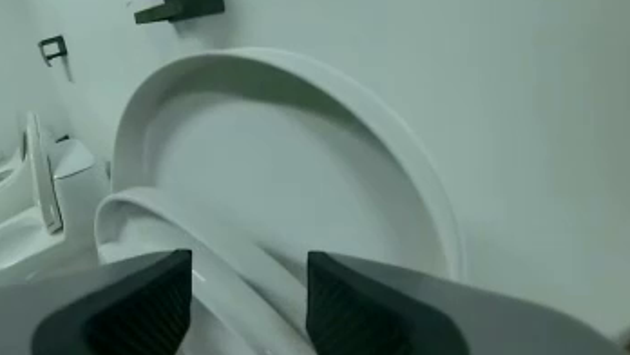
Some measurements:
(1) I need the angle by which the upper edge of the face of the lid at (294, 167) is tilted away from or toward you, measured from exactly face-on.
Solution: 24 degrees toward
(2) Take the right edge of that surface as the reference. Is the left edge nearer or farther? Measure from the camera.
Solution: farther
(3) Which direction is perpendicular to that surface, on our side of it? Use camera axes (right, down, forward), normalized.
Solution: x=-0.42, y=0.39, z=-0.82
